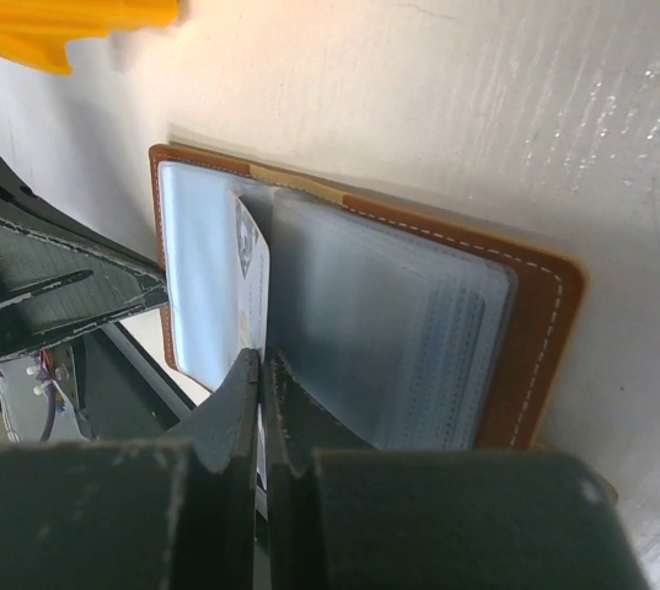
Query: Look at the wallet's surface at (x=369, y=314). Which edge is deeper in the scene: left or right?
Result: left
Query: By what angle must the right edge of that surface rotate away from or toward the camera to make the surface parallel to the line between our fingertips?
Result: turn it away from the camera by 48°
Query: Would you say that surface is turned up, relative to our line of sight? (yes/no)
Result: no
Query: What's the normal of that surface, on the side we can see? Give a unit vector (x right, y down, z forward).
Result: x=-0.66, y=0.23, z=-0.72
